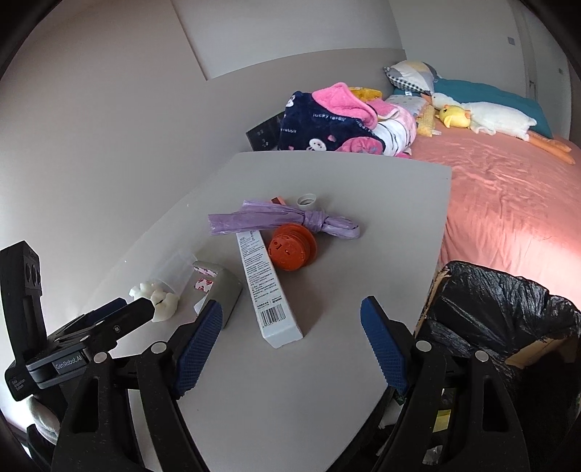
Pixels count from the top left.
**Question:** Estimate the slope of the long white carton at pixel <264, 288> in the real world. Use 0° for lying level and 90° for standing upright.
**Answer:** 0°

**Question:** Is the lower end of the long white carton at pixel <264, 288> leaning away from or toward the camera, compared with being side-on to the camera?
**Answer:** Toward

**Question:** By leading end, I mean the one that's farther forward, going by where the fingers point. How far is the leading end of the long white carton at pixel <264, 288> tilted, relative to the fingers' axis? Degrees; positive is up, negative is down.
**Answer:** 25

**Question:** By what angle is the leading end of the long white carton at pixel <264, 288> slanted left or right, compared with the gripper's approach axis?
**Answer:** Left by 20°

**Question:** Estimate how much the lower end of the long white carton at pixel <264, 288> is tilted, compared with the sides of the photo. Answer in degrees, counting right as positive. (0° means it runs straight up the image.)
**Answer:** 18

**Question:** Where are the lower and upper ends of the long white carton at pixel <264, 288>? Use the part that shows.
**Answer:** <284, 345> and <246, 230>

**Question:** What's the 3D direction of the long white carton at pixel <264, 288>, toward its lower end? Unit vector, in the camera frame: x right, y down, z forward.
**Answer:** [0.32, 0.58, -0.75]

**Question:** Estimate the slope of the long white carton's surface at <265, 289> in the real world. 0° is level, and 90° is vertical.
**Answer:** 1°

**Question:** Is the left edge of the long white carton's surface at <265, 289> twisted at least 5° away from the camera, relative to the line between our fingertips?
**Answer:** Yes

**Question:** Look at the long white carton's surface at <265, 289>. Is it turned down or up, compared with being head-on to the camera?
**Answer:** Up

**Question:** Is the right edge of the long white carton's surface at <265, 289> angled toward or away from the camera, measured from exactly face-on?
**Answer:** Toward

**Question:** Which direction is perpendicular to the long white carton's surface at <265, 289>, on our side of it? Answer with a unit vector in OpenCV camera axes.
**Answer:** [-0.29, -0.70, -0.66]

